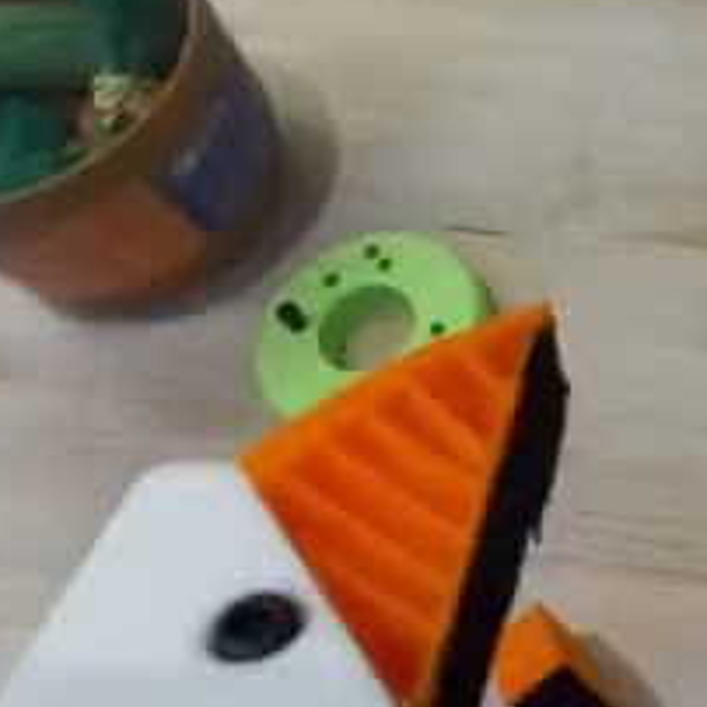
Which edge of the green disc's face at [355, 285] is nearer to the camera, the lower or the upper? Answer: lower
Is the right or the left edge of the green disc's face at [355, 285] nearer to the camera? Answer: right
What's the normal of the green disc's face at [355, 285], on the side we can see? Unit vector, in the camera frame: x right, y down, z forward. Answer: (-0.40, -0.44, -0.80)
